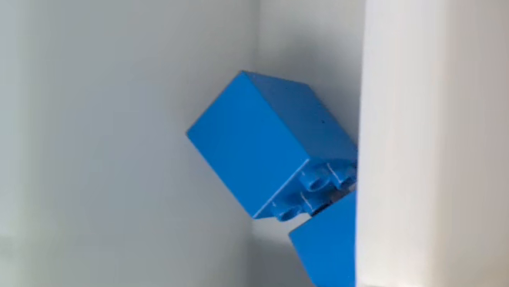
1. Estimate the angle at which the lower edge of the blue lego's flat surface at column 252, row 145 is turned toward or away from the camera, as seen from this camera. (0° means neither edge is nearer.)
2° toward the camera
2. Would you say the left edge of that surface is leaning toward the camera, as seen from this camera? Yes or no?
no
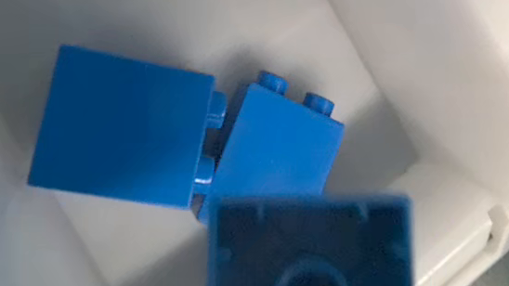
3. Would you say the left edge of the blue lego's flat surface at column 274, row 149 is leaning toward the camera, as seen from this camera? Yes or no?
yes
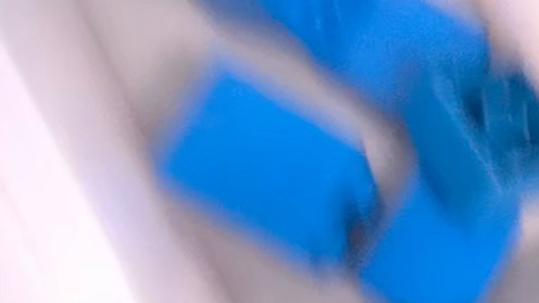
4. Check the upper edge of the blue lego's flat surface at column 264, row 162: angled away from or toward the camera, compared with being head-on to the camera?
away from the camera
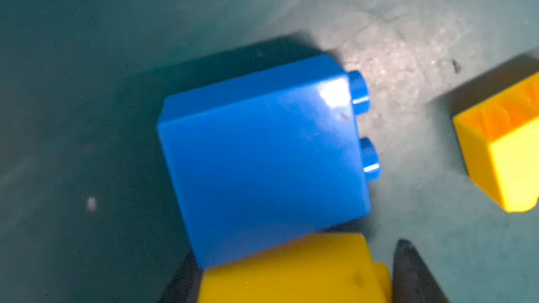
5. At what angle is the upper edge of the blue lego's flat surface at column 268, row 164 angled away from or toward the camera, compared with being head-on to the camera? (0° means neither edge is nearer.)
30° toward the camera
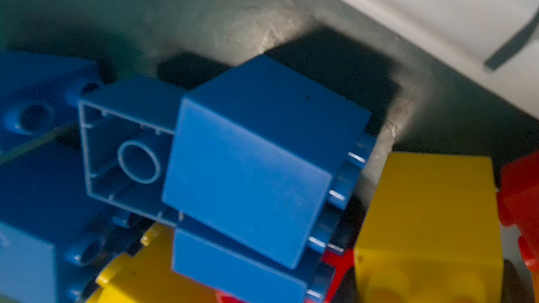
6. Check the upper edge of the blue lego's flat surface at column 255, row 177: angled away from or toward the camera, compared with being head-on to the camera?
toward the camera
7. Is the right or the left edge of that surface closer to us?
the right edge
